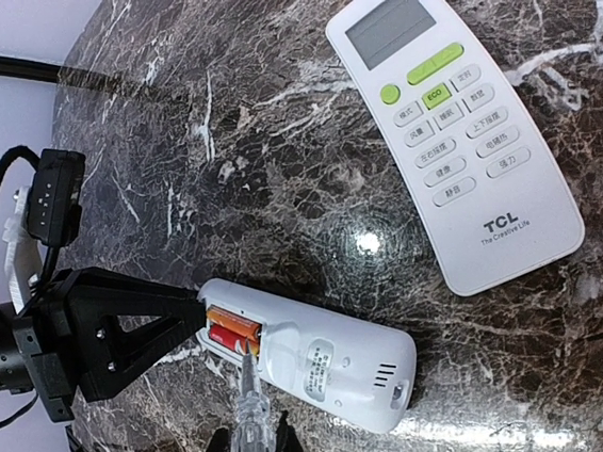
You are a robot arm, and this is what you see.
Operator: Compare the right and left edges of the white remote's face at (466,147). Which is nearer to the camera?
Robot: the right edge
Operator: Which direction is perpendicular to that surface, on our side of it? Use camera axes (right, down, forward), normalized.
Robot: x=-0.62, y=-0.04, z=-0.78
